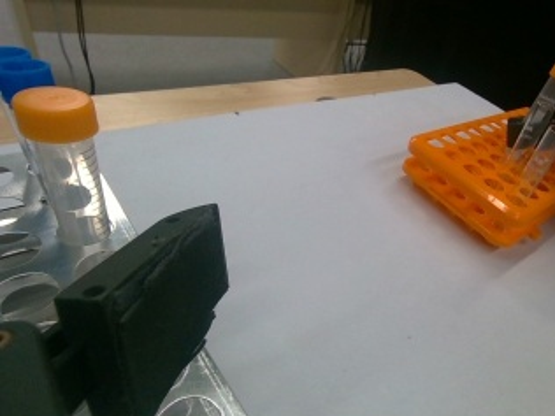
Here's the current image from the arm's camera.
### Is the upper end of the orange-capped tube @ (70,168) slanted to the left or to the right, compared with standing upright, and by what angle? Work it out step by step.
Ends: upper (52,86); lower (87,245)
Axis, lower to upper (right, down, forward): [0.15, -0.74, -0.66]
Up: [0.10, -0.75, -0.66]
Result: Right by 3 degrees.

